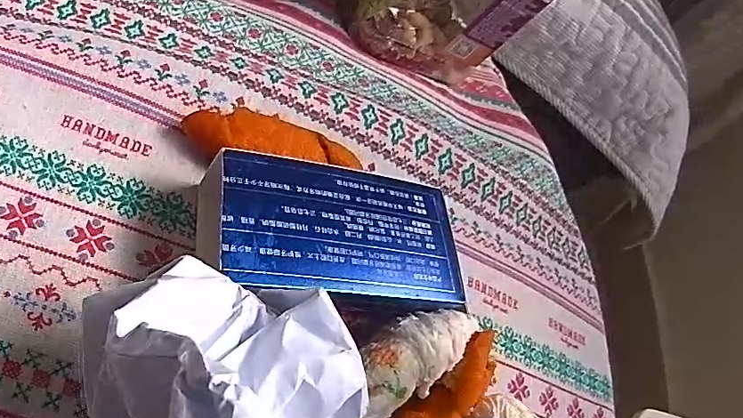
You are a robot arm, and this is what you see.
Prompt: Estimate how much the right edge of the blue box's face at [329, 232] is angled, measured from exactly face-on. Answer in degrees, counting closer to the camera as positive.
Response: -34

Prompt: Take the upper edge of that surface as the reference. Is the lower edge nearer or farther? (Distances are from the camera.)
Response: nearer

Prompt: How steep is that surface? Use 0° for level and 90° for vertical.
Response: 3°

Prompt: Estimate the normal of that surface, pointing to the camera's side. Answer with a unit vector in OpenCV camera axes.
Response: (0.55, -0.48, -0.68)

